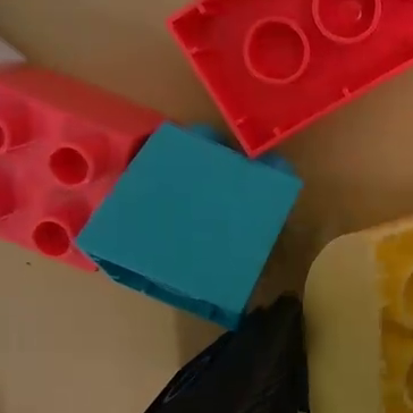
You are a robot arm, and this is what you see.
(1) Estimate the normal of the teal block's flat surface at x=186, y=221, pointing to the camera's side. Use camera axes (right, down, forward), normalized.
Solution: [-0.09, -0.25, -0.97]
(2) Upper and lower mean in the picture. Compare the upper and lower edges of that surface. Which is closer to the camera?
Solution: Lower.
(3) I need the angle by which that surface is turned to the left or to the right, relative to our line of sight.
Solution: Left by 7 deg.
